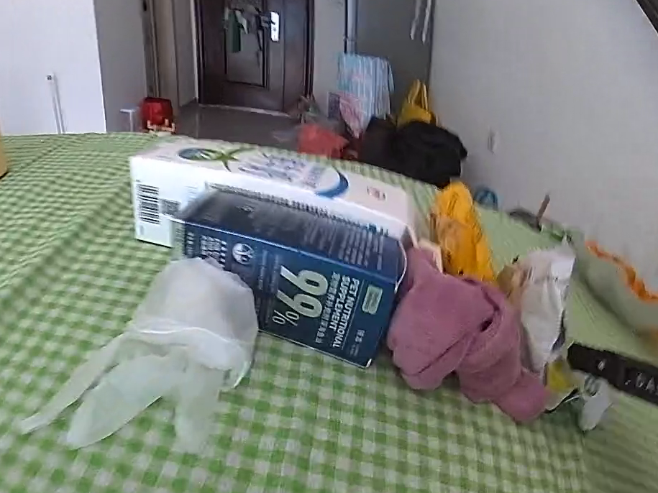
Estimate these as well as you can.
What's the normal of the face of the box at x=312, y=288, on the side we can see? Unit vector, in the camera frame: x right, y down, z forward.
x=-0.14, y=0.38, z=-0.91
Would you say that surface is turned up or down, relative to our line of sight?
Down.
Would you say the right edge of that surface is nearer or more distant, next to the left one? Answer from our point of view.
Nearer.
